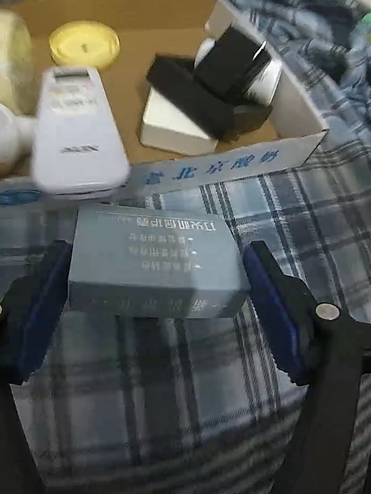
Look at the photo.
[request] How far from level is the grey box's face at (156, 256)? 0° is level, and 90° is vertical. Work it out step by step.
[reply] Normal (right, down, forward): [0.19, -0.73, -0.66]
Up: [0.21, -0.38, -0.90]
Result: 25 degrees
